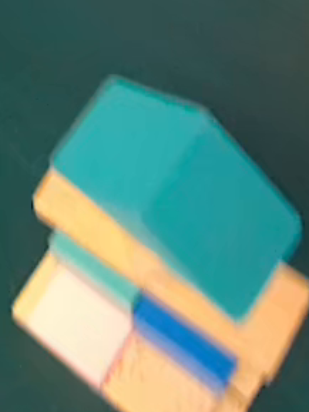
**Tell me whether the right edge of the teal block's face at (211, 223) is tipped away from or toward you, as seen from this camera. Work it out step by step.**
Normal (right, down, forward): (0.57, 0.27, -0.78)
Result: Away.

